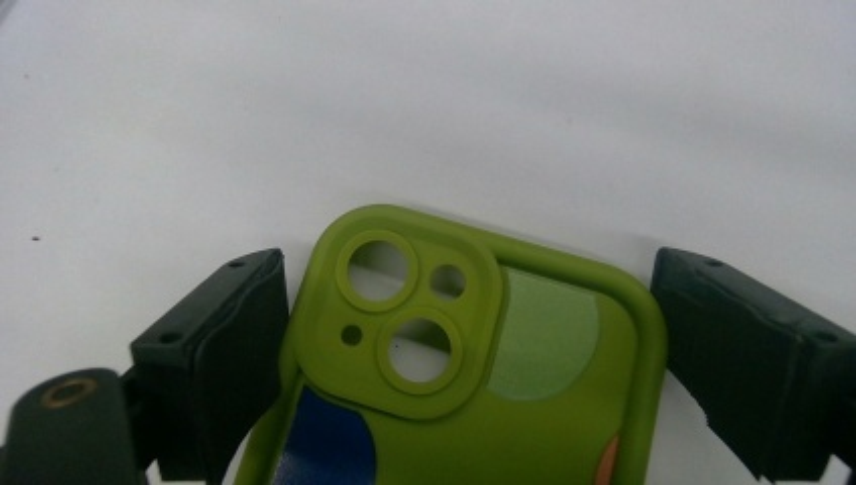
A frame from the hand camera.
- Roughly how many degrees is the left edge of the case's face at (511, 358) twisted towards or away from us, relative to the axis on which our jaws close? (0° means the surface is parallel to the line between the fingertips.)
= 2 deg away from us
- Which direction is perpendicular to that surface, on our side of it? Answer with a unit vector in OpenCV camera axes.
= (-0.02, -0.15, -0.99)
